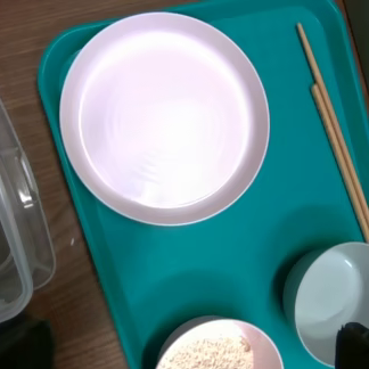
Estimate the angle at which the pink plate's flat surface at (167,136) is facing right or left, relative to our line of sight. Right by 11 degrees.
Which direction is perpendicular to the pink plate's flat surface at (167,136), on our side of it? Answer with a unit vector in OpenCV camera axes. [0.23, -0.01, -0.97]
